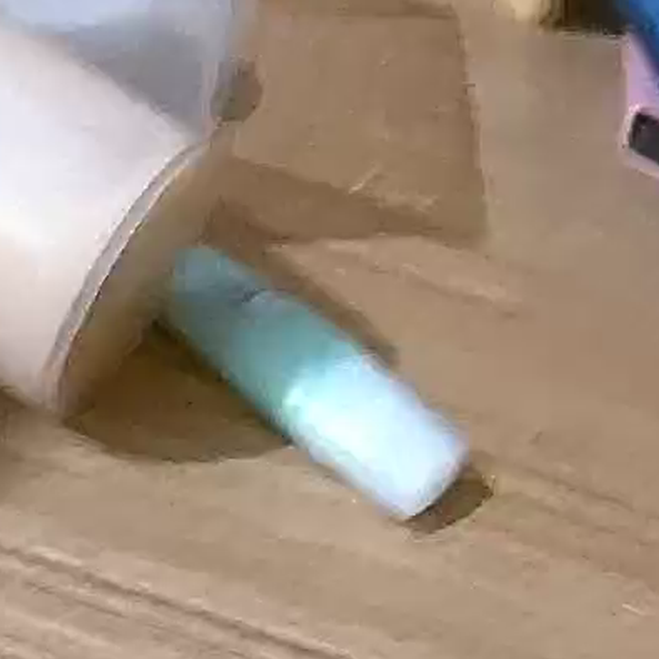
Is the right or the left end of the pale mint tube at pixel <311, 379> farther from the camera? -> The left end.
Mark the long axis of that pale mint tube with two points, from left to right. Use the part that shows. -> <172, 268> and <443, 496>
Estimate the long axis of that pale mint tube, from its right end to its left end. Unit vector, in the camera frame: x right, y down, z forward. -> (-0.75, -0.55, 0.36)
